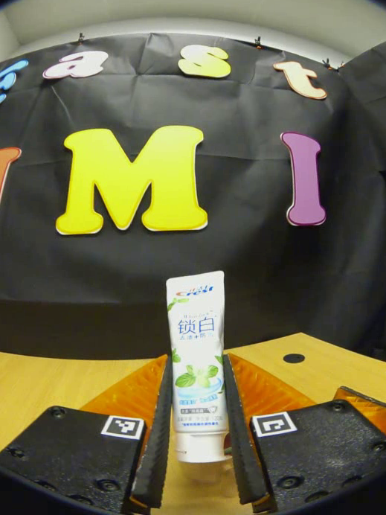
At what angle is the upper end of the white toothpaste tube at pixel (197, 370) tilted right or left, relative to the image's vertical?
left by 2 degrees
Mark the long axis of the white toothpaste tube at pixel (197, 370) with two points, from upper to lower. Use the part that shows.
(194, 272) and (200, 464)
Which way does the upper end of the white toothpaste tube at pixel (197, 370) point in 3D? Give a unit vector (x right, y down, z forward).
(-0.01, -0.85, 0.53)
